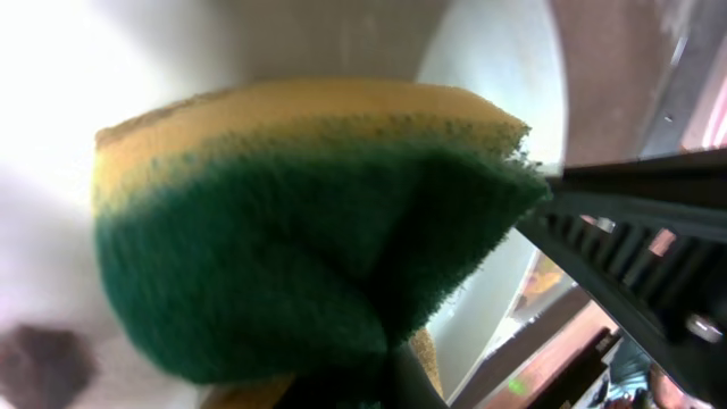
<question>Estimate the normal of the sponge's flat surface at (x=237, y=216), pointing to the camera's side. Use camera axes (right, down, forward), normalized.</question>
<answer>(0.09, 0.29, -0.95)</answer>
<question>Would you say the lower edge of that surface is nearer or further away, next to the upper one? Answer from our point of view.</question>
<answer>Further away.</answer>
